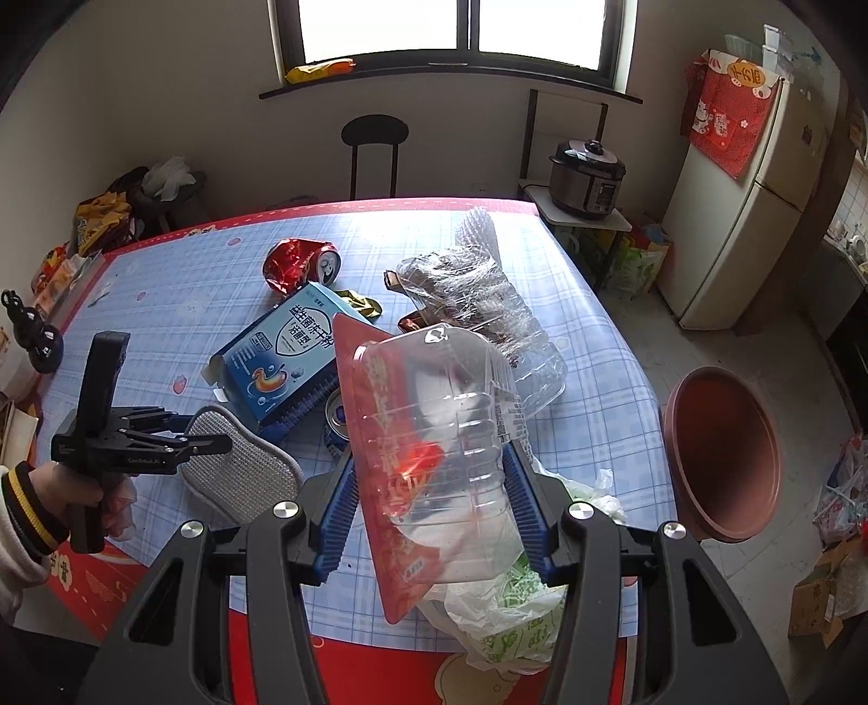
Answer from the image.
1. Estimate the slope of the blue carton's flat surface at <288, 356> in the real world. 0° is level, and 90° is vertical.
2 deg
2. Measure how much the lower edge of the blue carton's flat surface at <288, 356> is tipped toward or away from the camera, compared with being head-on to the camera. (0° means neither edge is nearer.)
toward by 37 deg
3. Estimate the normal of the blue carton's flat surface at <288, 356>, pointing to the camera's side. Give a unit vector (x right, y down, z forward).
(-0.03, -0.57, -0.82)
